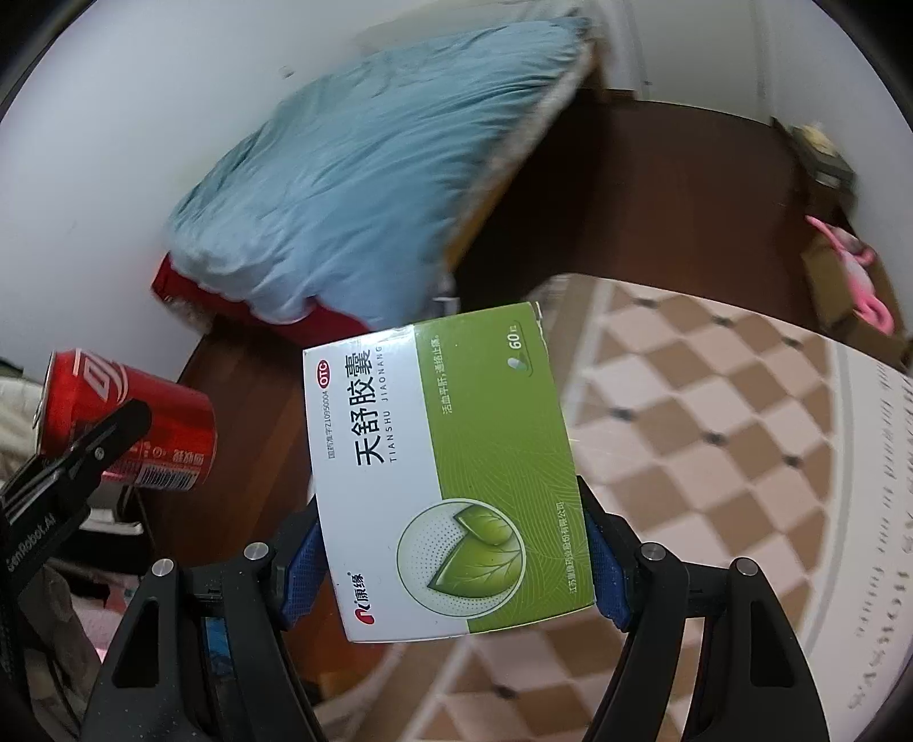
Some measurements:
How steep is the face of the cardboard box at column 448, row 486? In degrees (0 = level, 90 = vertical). 22°.
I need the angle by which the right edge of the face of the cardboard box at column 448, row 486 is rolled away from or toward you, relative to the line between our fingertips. 5° toward.
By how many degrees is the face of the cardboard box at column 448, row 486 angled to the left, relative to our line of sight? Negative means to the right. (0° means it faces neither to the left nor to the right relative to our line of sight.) 5
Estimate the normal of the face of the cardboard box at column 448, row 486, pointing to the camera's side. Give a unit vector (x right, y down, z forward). [-0.07, -0.29, -0.96]
